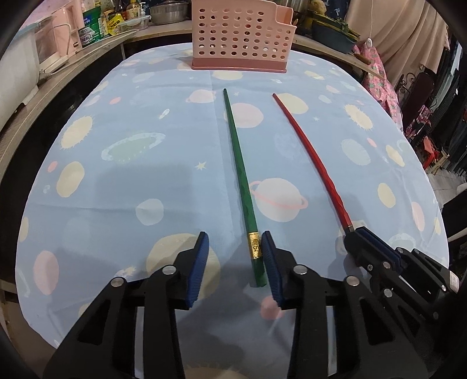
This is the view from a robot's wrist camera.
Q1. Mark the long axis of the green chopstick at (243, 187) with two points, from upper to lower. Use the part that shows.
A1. (224, 88) and (261, 287)

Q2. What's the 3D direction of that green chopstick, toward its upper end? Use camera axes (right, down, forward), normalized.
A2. [-0.13, -0.86, 0.49]

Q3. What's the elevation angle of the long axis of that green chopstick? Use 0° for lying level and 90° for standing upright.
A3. 0°

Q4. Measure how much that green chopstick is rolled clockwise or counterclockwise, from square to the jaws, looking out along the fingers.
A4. Counterclockwise by 11°

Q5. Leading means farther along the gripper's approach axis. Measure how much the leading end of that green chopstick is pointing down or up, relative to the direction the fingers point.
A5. Up by 45°

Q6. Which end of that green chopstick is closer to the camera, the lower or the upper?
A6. The lower end

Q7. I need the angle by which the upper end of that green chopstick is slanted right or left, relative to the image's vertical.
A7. Left by 11°

